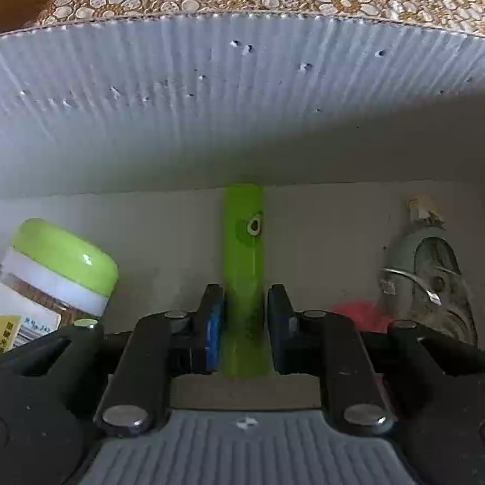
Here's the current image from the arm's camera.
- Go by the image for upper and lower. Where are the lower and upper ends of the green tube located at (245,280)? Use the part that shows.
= (248,376) and (241,184)
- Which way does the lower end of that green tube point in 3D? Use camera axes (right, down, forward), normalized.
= [0.03, 0.85, -0.52]
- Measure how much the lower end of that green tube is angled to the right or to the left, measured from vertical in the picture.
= to the right by 2°
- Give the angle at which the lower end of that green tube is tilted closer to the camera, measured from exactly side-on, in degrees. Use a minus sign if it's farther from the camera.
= 27
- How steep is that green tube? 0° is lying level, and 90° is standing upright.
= 17°
